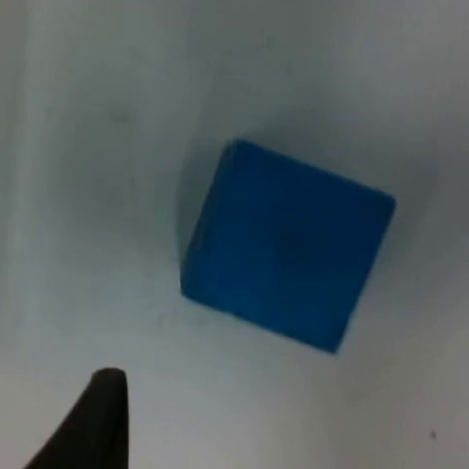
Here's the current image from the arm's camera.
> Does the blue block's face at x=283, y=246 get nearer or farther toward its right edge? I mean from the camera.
farther
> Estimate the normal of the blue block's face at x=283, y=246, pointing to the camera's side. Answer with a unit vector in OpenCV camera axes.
(0.10, 0.07, -0.99)
